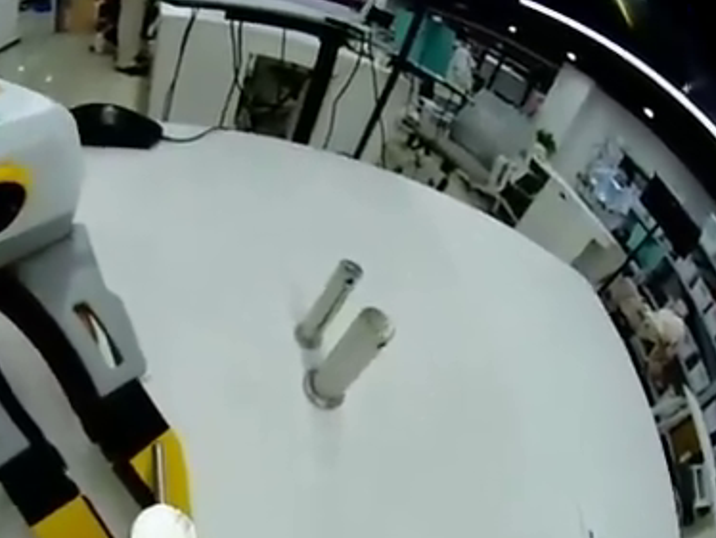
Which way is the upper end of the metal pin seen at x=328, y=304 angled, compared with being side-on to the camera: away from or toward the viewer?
Toward the viewer.
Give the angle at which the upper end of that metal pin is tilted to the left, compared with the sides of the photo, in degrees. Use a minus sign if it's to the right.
-33
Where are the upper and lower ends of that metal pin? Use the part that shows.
x=355, y=262 and x=300, y=345
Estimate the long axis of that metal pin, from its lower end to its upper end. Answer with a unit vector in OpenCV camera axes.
x=0.48, y=-0.70, z=-0.52
